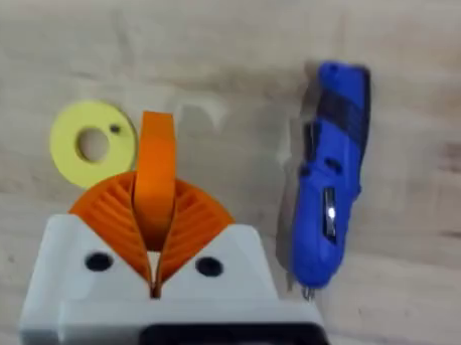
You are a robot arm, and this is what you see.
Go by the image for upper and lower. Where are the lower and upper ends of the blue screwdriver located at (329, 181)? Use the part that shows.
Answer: (310, 299) and (349, 62)
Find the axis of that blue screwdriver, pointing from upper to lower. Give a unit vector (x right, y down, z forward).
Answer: (-0.15, 0.99, 0.06)
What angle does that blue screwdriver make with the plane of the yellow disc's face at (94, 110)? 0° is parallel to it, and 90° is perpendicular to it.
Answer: 4°
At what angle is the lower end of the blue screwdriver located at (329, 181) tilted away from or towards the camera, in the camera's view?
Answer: away by 3°
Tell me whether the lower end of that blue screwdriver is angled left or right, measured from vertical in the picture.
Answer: left
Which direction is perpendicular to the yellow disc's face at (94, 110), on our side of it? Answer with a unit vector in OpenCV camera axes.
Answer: (0.10, 0.15, -0.98)
